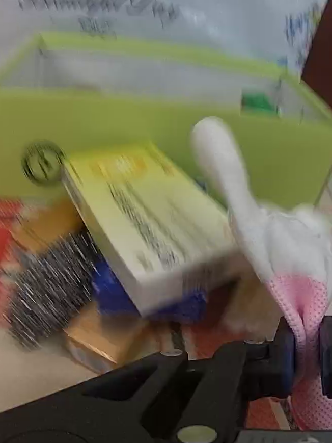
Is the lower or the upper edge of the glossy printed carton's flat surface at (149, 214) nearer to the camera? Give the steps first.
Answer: Normal (right, down, forward): x=0.09, y=-0.80, z=-0.59
Result: lower
